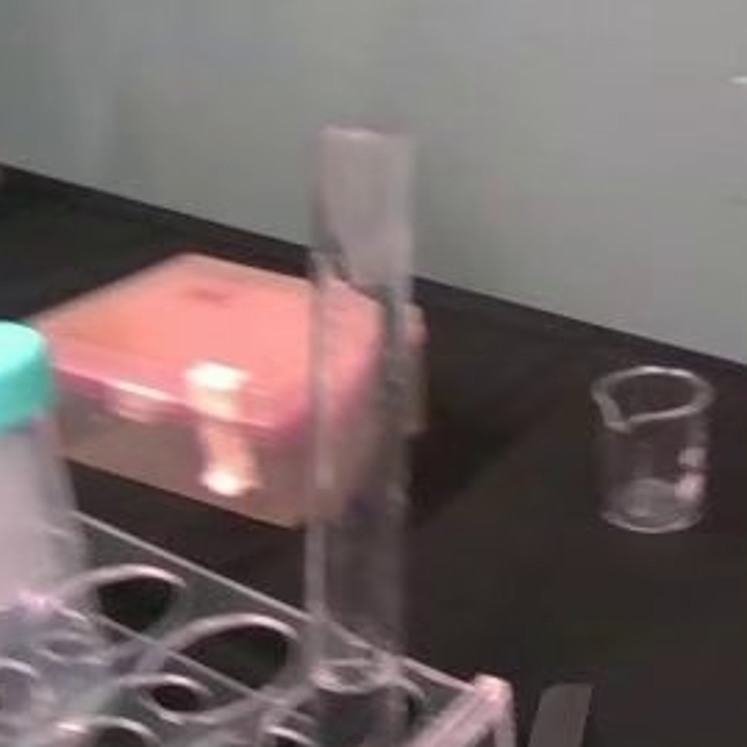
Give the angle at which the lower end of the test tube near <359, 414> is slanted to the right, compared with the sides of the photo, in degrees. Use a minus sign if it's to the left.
-1
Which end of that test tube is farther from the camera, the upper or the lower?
Lower.
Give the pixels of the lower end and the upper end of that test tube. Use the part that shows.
<355, 709> and <365, 129>
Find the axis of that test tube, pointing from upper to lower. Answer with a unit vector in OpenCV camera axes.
[-0.01, 0.97, 0.23]
